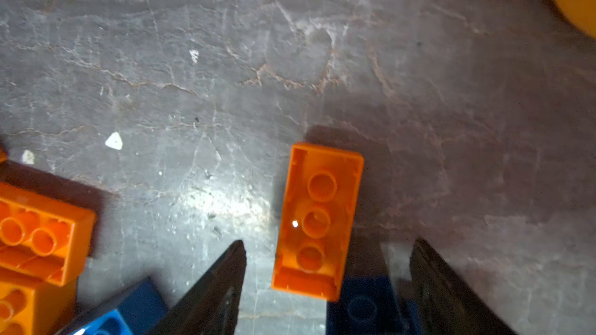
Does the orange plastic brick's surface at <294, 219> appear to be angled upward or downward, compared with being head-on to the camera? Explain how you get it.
Normal (right, down, forward): (-0.10, 0.25, -0.96)
Result: down
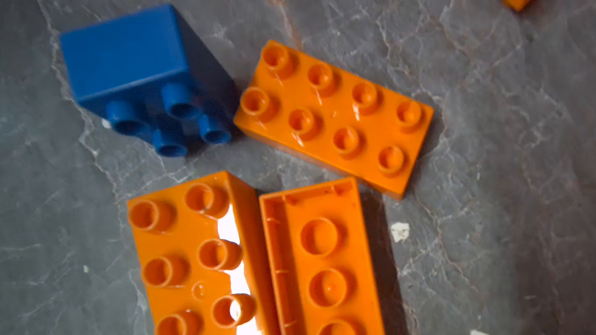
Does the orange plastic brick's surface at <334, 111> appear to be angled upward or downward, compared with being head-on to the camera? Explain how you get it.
Normal (right, down, forward): (-0.28, -0.31, -0.91)
Result: up
